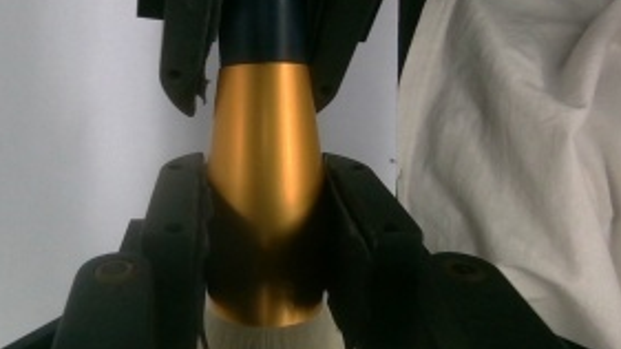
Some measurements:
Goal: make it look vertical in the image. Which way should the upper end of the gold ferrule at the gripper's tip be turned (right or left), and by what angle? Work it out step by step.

Ends: upper x=267, y=63; lower x=263, y=325
Result: turn it left by 1 deg

